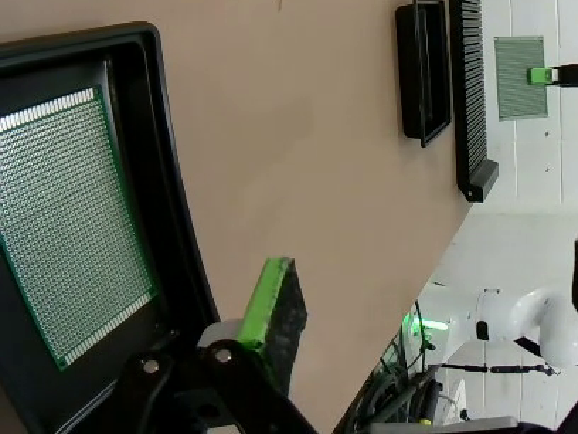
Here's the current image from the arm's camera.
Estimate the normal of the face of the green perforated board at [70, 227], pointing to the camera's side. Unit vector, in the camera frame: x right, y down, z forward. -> [0.85, 0.08, -0.53]
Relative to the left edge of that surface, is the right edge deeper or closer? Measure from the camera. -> Deeper.
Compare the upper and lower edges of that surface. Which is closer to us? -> Upper.
